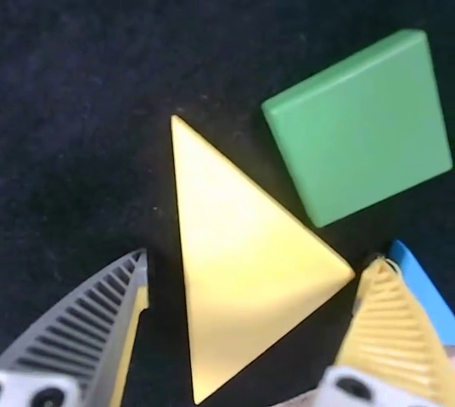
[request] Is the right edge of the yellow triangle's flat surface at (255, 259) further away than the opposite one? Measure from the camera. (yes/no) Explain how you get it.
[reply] Normal (right, down, forward): (0.14, 0.37, -0.92)
Result: Yes.
